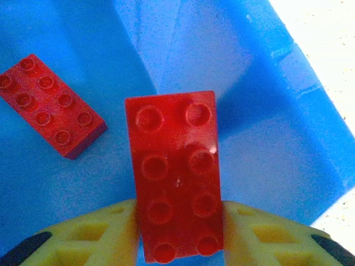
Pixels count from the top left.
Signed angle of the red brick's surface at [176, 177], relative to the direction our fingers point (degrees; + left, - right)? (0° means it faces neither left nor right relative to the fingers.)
-8

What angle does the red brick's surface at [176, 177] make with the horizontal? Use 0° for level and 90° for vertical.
20 degrees

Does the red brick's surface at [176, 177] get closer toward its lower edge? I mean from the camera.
no

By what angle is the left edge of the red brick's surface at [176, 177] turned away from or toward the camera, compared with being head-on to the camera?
toward by 6 degrees

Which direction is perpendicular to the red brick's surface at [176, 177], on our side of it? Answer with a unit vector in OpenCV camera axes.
[0.11, 0.12, -0.99]

